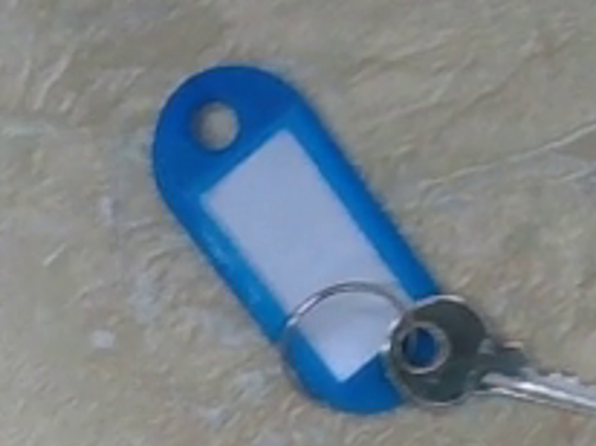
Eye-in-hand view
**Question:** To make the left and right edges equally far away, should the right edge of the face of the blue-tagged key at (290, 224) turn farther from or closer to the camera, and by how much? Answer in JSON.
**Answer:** {"turn": "closer", "degrees": 3}

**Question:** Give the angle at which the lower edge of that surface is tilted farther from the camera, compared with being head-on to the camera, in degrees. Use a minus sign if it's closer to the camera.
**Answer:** -7

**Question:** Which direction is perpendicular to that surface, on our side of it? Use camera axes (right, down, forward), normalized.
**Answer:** (0.05, -0.12, -0.99)

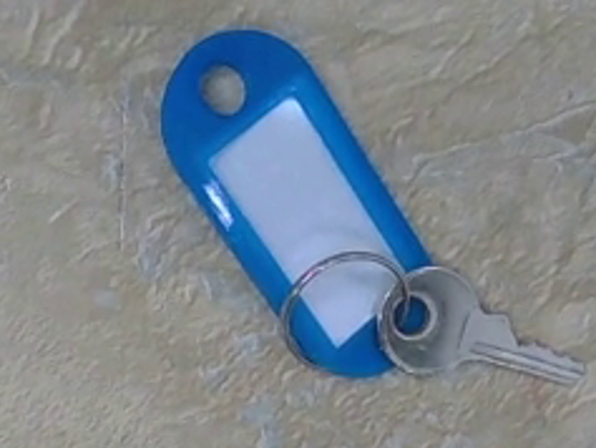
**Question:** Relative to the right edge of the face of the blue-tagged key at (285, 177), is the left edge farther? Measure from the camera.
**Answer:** Nope.

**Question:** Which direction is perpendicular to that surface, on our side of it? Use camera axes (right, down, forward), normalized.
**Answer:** (0.18, -0.08, -0.98)

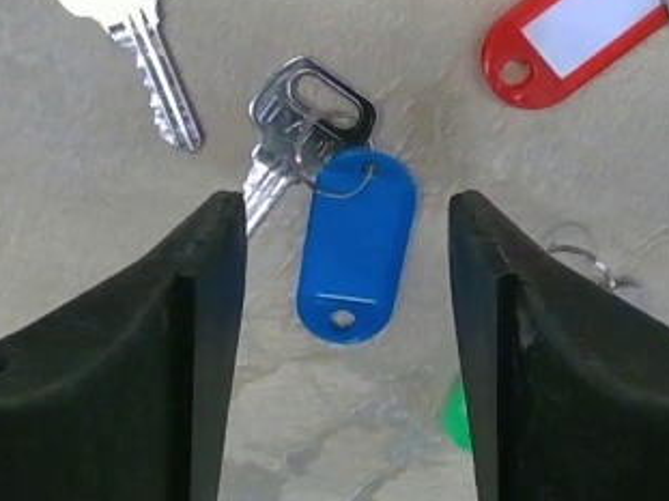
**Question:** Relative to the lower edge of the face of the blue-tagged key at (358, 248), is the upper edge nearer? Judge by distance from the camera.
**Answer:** Yep.

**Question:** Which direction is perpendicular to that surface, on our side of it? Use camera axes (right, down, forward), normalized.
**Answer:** (-0.03, 0.52, -0.85)

